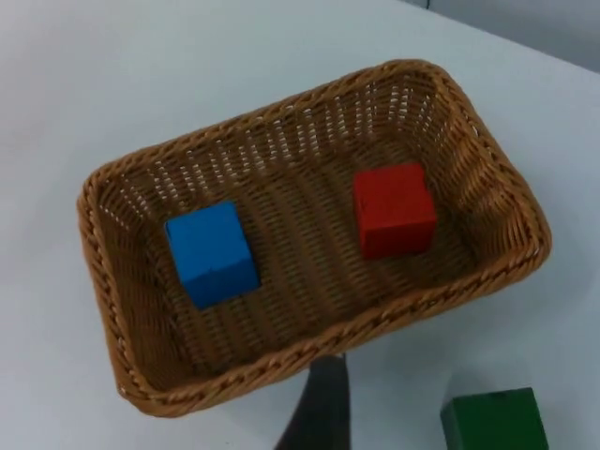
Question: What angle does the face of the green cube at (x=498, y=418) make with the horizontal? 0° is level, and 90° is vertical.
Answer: 2°

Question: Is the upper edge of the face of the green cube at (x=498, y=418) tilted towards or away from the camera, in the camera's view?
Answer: away from the camera

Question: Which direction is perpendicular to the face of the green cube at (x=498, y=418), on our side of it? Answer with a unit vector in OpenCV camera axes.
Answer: [-0.09, -0.47, -0.88]

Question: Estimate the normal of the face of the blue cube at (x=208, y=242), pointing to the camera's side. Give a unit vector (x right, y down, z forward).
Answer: [-0.04, -0.47, -0.88]

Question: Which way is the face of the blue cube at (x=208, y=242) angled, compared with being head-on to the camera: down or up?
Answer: up

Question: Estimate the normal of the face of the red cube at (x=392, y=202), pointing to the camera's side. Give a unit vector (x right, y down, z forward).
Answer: [-0.08, -0.46, -0.88]

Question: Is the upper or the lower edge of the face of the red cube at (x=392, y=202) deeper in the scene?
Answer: the upper edge

